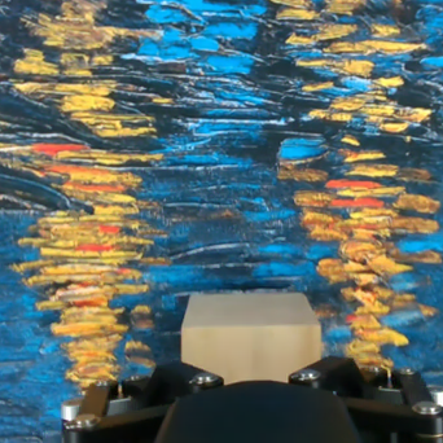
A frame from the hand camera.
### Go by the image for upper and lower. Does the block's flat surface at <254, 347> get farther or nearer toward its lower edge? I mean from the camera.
farther

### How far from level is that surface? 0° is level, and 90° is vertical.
3°

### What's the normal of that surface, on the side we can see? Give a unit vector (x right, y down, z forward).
x=-0.04, y=0.07, z=-1.00

